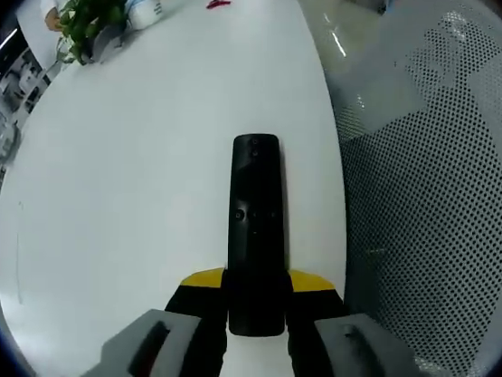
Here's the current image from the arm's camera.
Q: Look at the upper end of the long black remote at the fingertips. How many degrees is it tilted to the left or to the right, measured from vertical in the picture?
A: 0°
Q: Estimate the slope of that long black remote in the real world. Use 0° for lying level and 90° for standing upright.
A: 2°
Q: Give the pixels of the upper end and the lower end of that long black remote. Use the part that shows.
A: <257, 134> and <255, 335>
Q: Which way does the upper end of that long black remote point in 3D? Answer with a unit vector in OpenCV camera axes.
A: (0.02, -0.95, 0.32)
